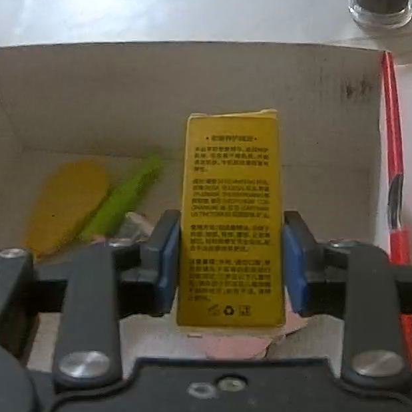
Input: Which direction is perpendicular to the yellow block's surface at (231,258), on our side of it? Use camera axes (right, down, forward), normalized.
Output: x=-0.06, y=-0.30, z=-0.95
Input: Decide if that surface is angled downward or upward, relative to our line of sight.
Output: upward
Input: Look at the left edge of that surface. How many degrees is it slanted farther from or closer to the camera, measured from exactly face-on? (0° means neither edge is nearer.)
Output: 1° farther from the camera
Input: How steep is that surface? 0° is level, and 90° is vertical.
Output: 15°
